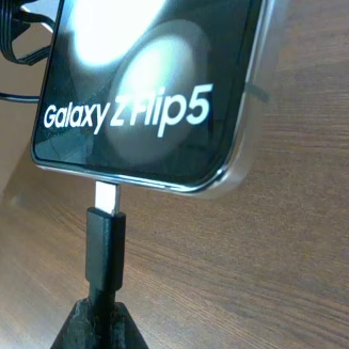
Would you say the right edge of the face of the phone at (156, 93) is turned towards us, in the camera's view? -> Yes
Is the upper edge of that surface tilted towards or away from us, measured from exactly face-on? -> Away from us
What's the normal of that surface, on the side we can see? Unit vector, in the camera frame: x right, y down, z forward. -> x=-0.59, y=-0.18, z=-0.78
